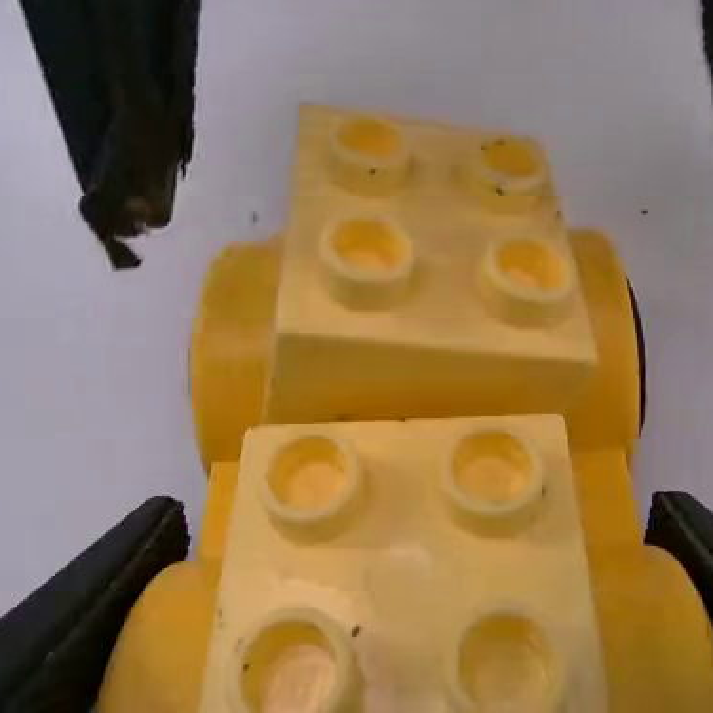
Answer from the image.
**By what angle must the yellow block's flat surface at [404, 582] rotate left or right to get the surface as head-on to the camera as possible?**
Turn it right by 5 degrees.

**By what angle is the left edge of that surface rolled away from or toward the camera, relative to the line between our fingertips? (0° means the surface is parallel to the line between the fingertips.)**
Away by 3 degrees.

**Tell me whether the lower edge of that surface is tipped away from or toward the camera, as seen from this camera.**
Toward.

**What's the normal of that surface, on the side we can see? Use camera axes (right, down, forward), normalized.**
x=-0.13, y=-0.56, z=-0.82

